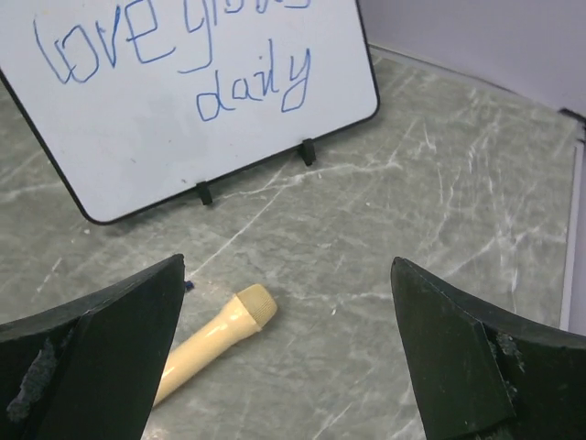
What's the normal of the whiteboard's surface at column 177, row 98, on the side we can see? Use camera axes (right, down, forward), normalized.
(0.32, 0.29, -0.90)
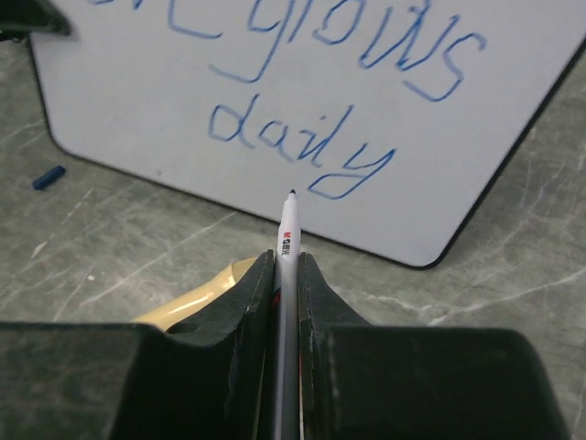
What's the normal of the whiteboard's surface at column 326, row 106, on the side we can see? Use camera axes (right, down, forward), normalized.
(-0.29, 0.64, -0.71)
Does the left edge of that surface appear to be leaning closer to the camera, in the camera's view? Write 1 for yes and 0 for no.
0
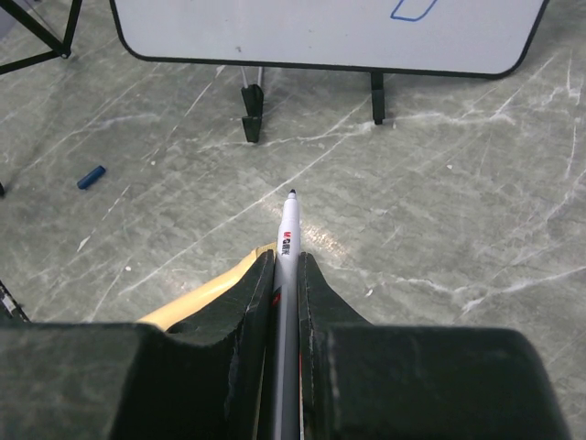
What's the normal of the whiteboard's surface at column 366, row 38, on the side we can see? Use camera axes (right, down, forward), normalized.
(-0.06, 0.70, -0.72)
